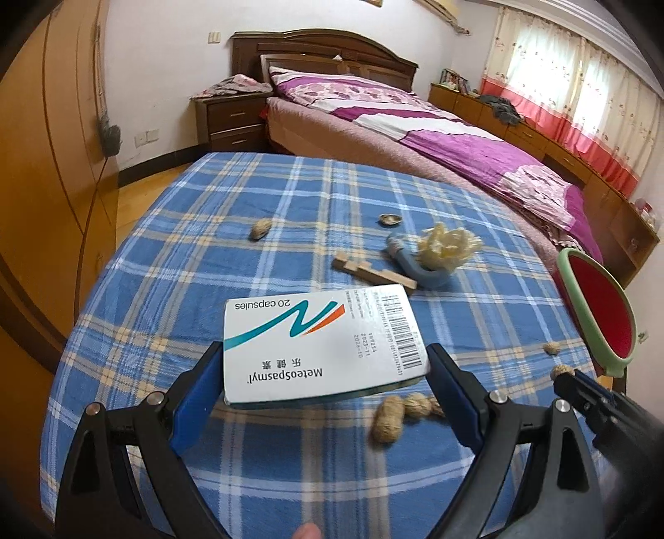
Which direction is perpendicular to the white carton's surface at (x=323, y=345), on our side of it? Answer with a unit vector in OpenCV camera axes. x=0.09, y=-0.64, z=-0.76
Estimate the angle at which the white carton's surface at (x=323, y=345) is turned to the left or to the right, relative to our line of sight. right by 4°
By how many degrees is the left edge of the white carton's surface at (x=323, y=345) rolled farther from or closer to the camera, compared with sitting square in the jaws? closer by 4°
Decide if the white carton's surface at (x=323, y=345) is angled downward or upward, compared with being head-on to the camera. up
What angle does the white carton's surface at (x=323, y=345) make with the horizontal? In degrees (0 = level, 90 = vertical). 5°
